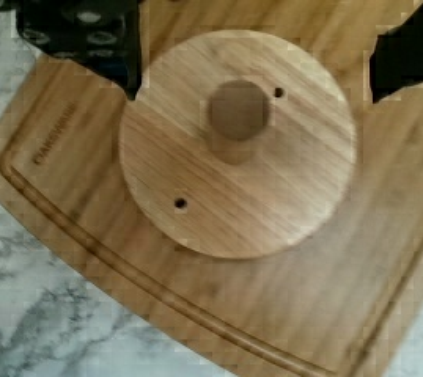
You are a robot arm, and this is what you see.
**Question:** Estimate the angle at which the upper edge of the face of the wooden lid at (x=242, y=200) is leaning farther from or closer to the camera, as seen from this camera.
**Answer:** 6° farther from the camera

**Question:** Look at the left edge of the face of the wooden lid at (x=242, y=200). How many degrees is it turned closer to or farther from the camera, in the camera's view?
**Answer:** 3° closer to the camera

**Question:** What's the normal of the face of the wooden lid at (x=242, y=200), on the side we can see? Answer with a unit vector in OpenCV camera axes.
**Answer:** x=-0.01, y=-0.13, z=-0.99

